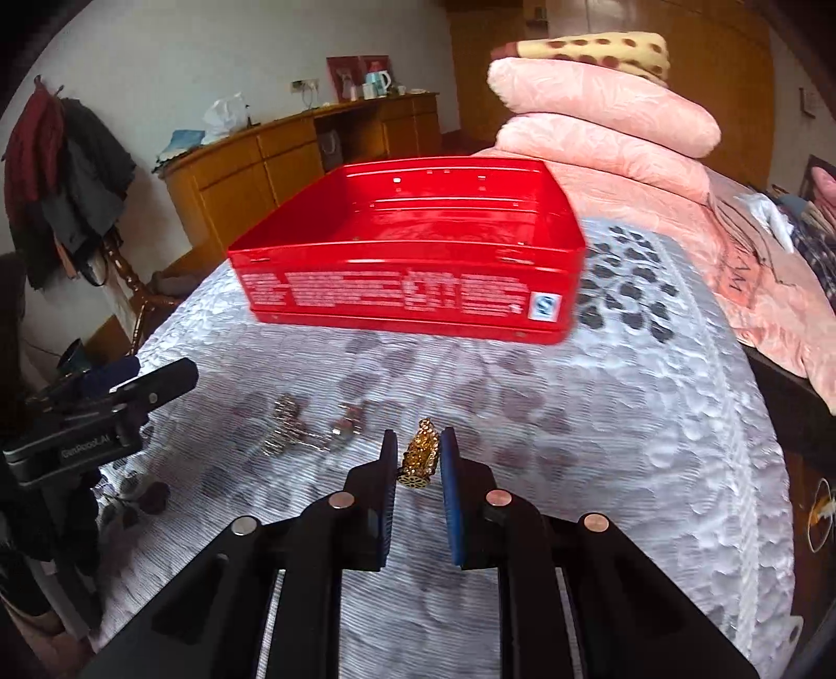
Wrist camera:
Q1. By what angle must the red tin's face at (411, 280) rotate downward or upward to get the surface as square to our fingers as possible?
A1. Turn it up by 33 deg

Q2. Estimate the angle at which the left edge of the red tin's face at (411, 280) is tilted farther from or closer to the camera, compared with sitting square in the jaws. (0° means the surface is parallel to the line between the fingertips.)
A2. Farther by 13 deg

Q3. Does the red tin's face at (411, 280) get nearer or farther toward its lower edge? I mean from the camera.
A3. Farther

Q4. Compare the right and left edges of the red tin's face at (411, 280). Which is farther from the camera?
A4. Left

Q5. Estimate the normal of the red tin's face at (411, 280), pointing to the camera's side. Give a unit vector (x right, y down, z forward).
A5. x=-0.22, y=0.69, z=-0.69

